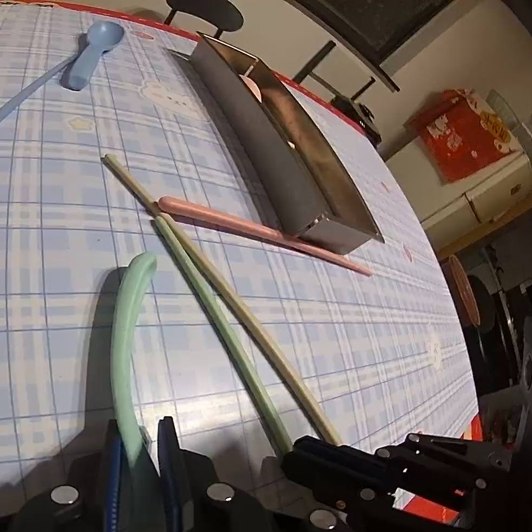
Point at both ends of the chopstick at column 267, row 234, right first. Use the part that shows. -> column 371, row 275 and column 157, row 203
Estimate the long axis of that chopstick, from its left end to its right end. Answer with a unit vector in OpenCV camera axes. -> [0.71, 0.17, 0.69]
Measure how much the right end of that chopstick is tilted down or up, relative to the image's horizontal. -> 19 degrees down
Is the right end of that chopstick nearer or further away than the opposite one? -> further away
